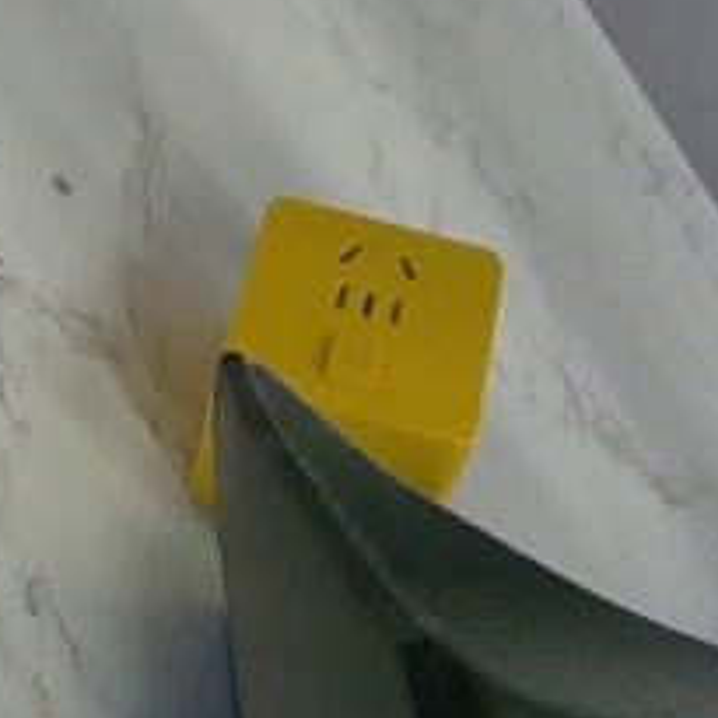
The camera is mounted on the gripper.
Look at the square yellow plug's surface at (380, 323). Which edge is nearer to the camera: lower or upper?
the lower edge
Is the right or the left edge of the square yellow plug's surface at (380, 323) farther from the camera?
the right edge
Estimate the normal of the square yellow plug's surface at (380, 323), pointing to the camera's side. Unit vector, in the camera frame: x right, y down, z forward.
[0.19, -0.58, -0.79]
